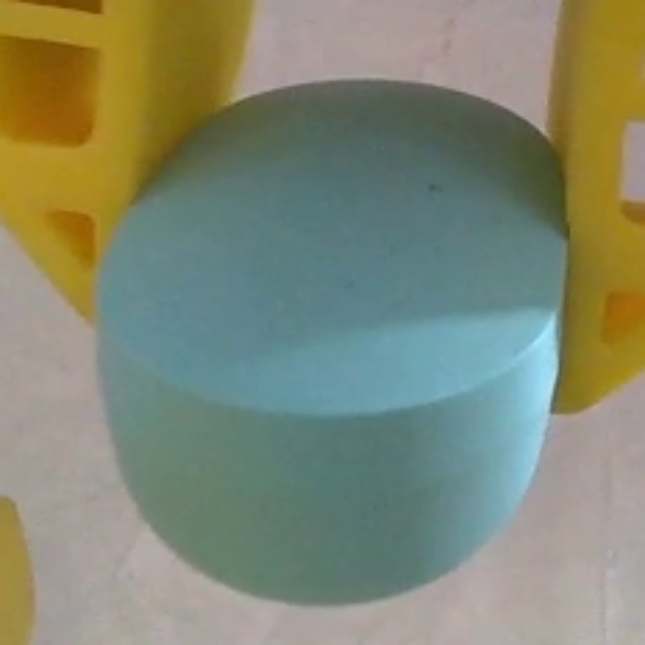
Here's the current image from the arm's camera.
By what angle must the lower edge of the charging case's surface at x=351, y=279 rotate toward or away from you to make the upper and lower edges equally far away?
Turn it away from me by 49°
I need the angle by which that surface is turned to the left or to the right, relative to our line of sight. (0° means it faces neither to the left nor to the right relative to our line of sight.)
0°
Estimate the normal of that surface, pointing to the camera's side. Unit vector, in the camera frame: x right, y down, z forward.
(-0.02, -0.73, -0.69)
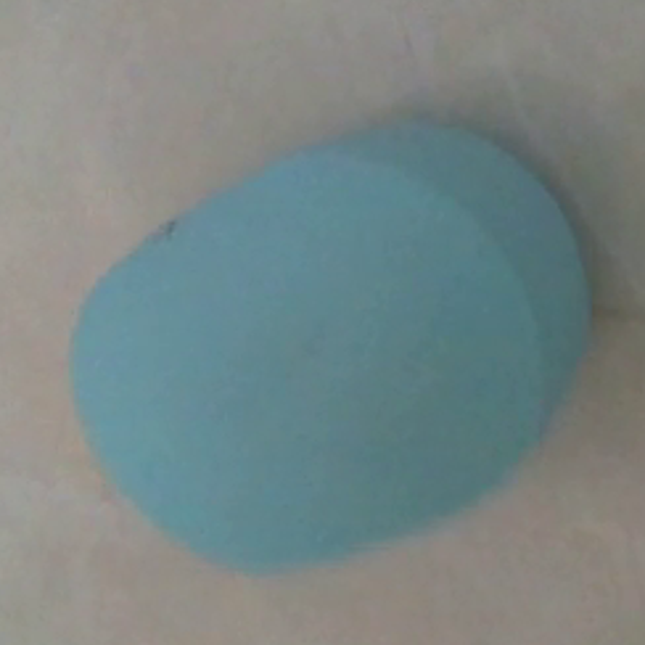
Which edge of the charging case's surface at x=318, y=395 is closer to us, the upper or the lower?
Upper
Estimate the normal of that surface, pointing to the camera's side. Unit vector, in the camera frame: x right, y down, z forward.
(-0.47, 0.37, -0.80)
